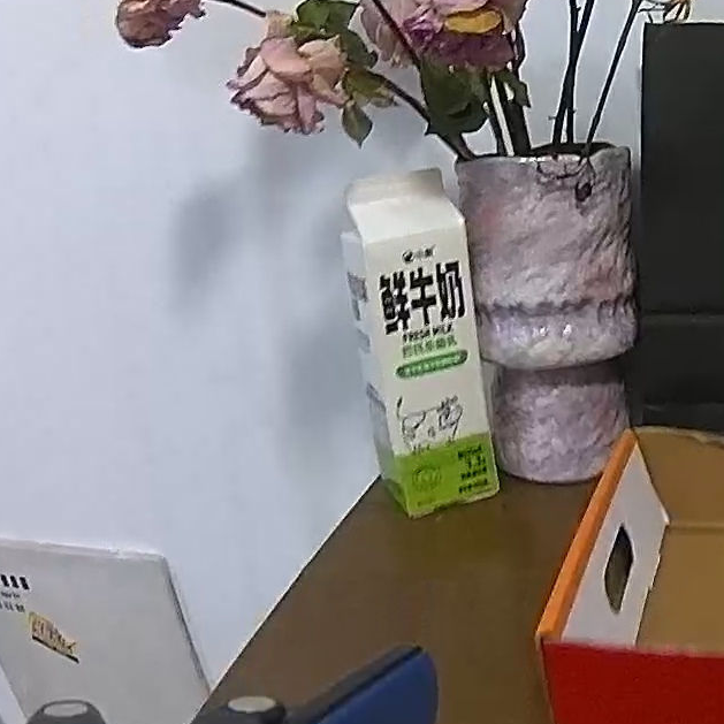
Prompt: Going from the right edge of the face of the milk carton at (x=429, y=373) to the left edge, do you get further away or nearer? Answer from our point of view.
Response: Nearer.

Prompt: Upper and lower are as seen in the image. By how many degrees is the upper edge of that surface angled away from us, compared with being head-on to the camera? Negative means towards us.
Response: -14

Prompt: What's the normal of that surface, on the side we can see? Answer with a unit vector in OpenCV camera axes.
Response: (0.22, 0.21, -0.95)

